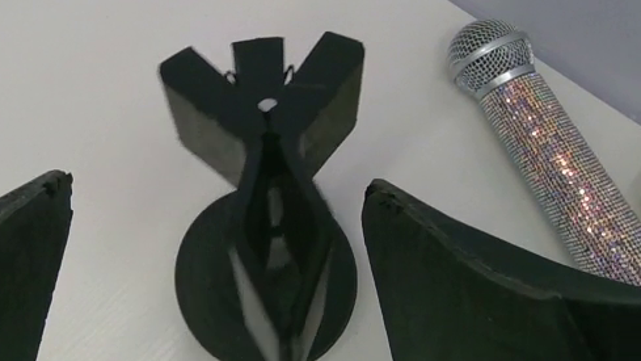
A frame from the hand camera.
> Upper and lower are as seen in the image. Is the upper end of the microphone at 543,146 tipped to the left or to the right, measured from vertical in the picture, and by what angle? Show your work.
Ends: upper 468,24; lower 630,288
Result: 32° left
